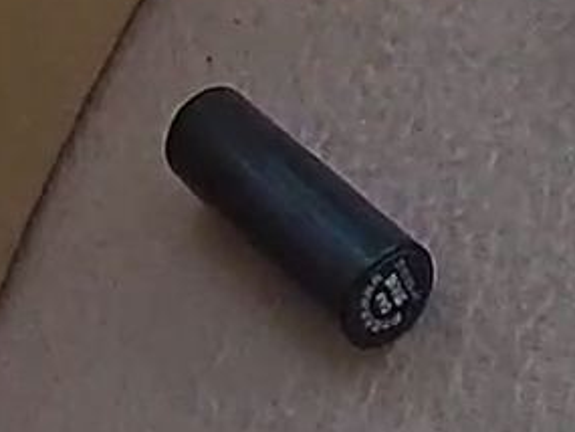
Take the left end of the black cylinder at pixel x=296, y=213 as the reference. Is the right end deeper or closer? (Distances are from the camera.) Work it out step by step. Ends: right x=415, y=318; left x=181, y=107
Axis, left to right (right, down, forward): x=0.58, y=0.49, z=-0.65
Result: Closer
